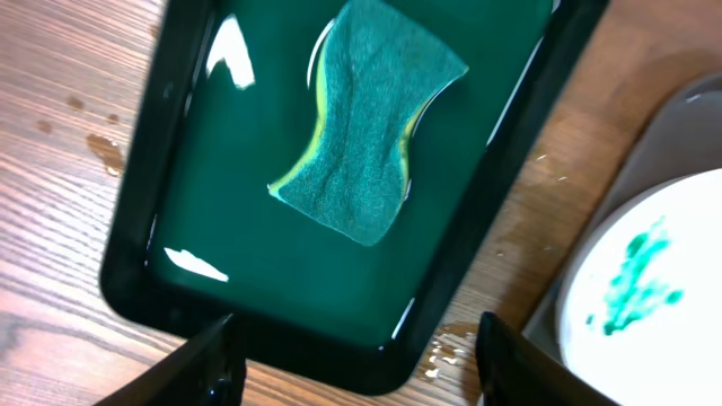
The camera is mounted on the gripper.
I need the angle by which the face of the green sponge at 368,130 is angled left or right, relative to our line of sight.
right by 3°
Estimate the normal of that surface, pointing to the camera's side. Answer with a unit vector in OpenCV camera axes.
(0.04, 0.31, -0.95)
